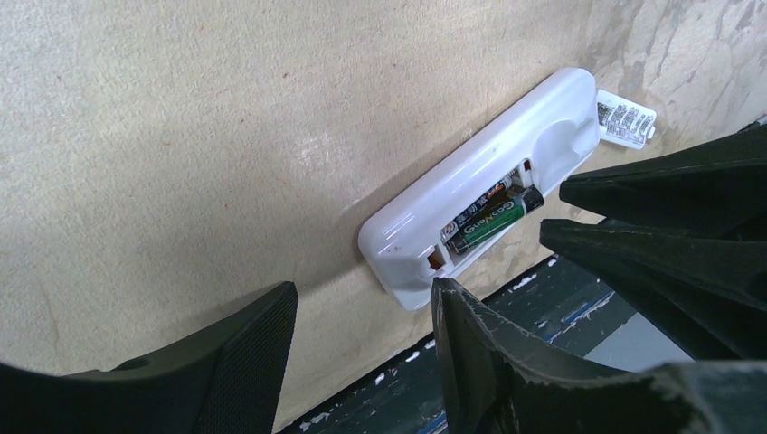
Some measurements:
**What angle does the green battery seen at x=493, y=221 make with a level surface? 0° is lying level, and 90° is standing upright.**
11 degrees

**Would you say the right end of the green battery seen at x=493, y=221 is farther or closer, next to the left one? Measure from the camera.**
Farther

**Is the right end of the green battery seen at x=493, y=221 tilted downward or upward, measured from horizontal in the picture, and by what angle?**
31 degrees up

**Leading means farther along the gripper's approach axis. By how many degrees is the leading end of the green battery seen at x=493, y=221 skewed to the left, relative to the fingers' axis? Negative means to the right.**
-63

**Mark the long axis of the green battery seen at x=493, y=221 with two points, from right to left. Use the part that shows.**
x=541, y=193 and x=449, y=248

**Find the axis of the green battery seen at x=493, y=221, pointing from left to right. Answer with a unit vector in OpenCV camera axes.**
(0.86, -0.50, 0.10)

